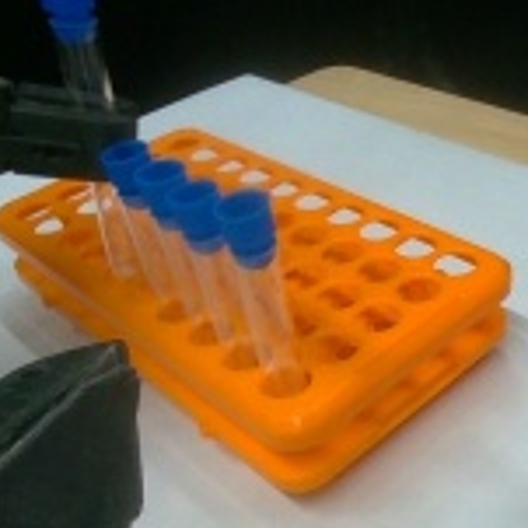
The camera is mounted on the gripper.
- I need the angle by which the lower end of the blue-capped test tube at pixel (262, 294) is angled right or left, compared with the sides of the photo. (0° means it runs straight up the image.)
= Right by 12 degrees
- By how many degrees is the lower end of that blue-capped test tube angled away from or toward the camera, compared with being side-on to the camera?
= Away from the camera by 41 degrees
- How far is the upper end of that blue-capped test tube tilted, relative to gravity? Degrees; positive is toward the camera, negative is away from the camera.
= 6
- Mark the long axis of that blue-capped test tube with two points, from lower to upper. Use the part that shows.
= (284, 395) and (239, 190)
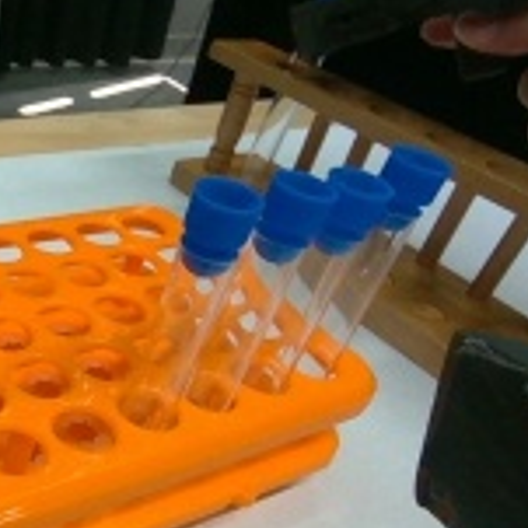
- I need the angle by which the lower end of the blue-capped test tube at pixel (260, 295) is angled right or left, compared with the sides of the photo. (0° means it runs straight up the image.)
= Left by 22 degrees
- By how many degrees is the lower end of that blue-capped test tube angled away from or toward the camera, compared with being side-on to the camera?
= Away from the camera by 33 degrees
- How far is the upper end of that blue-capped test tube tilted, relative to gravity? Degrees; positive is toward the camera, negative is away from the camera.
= 3
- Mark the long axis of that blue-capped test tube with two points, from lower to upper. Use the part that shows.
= (214, 411) and (308, 173)
